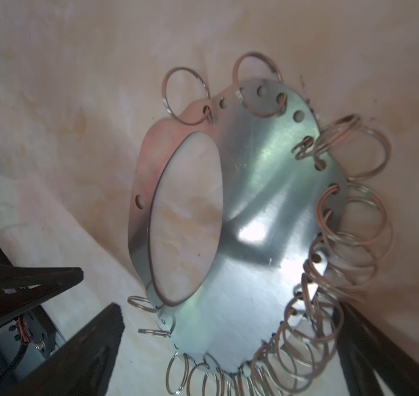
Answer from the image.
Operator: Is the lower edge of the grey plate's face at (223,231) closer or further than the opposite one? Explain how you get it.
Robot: Normal (right, down, forward): [-0.56, 0.26, -0.79]
Result: further
